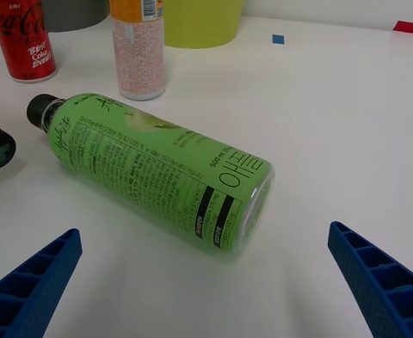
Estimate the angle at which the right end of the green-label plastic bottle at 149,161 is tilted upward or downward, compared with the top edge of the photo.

Down by 26°.

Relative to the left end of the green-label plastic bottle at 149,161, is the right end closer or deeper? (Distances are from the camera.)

Closer.

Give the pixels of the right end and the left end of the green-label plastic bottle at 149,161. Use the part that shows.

259,215 and 30,103

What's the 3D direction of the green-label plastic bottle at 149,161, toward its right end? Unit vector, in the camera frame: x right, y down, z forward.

(0.86, 0.39, -0.32)

